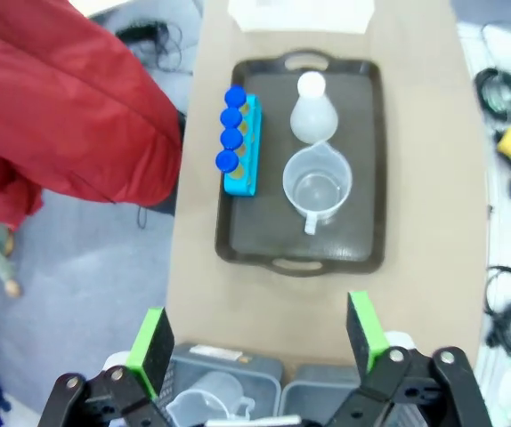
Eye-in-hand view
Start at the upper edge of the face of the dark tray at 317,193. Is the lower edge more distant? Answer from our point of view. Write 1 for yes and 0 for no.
0
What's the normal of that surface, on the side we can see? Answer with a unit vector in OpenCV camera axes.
(-0.20, -0.13, -0.97)
